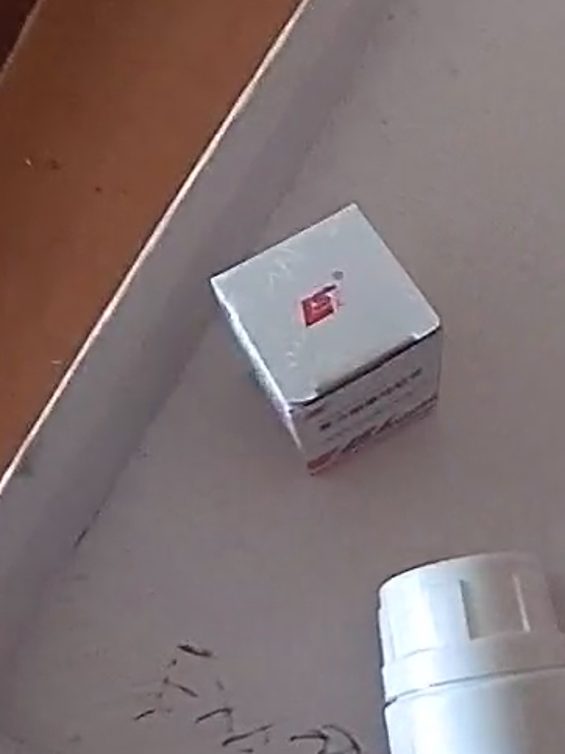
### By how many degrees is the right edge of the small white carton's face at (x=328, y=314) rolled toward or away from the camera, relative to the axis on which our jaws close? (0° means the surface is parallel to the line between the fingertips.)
toward the camera by 6°

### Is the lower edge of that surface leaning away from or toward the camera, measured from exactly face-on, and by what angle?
toward the camera by 23°

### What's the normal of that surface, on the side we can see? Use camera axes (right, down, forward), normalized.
[-0.12, -0.33, -0.94]

